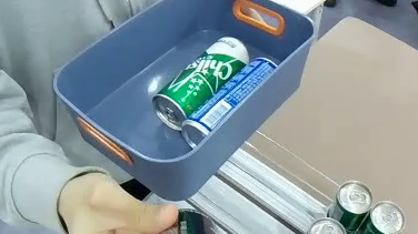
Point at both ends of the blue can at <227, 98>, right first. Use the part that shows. <270, 59> and <184, 139>
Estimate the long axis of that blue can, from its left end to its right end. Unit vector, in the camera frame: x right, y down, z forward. (0.63, -0.61, 0.48)
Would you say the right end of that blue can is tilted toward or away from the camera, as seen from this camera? Away from the camera.
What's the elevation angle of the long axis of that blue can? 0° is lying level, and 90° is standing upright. 0°.
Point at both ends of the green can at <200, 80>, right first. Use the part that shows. <241, 42> and <160, 119>
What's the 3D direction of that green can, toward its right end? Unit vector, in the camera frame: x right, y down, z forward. (0.60, -0.64, 0.48)
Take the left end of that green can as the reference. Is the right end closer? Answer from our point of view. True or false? False.
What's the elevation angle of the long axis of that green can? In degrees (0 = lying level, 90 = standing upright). 0°.
